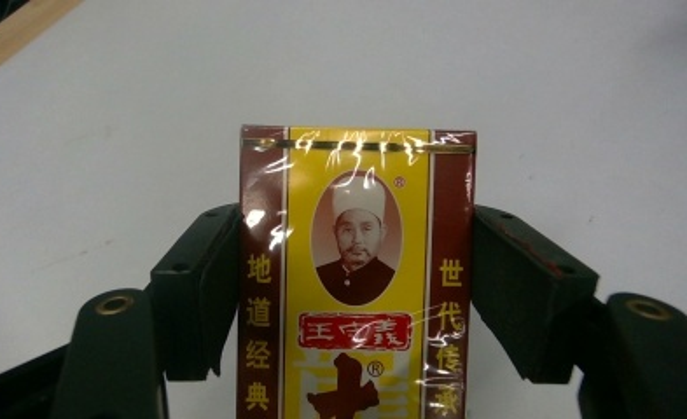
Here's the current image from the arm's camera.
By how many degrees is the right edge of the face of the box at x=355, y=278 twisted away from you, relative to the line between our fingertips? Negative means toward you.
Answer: -1
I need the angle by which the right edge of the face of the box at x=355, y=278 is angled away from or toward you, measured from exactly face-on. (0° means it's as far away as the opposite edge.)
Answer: 5 degrees away from me.
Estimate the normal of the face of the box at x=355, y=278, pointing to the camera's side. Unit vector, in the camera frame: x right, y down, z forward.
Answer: [0.05, 0.02, -1.00]
